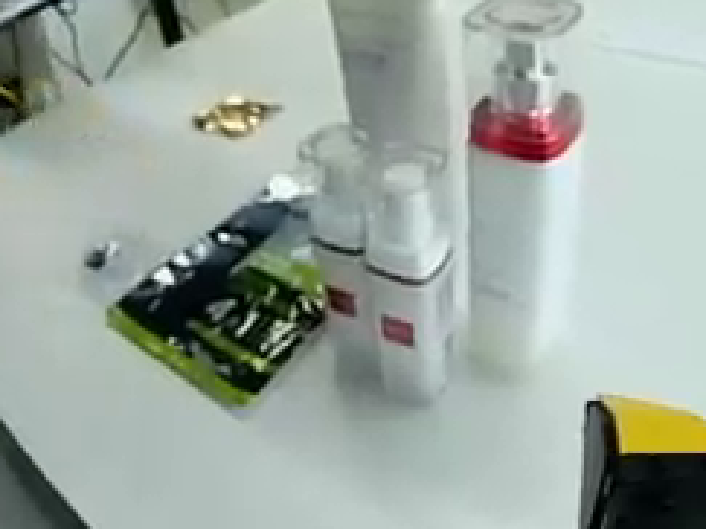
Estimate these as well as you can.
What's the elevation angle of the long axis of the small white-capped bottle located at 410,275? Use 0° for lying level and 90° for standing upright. 84°
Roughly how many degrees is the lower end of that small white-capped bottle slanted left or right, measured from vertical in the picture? right by 4°
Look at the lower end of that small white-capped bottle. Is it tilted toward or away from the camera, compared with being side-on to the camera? away from the camera
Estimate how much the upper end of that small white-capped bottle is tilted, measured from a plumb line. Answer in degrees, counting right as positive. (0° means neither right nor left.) 0
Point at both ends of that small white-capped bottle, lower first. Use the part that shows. 417,403 and 400,146
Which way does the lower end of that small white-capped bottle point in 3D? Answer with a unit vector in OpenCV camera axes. (0.11, 0.81, 0.57)
